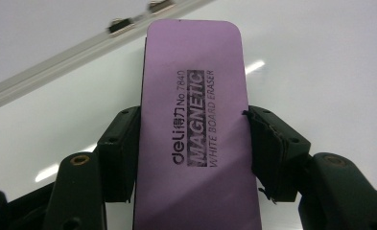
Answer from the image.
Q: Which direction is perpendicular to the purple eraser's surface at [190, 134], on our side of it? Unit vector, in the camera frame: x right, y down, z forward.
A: (0.09, -0.32, -0.94)
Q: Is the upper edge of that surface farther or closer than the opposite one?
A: Farther.
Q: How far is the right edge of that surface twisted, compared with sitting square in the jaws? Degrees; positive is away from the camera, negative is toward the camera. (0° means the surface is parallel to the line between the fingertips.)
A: 1
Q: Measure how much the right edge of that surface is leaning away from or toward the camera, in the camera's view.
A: 6 deg away.
